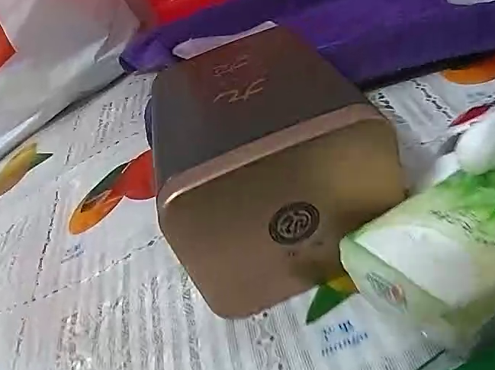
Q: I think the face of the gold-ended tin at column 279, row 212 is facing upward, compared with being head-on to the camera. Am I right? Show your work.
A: Normal (right, down, forward): [0.21, 0.47, -0.86]
Result: No
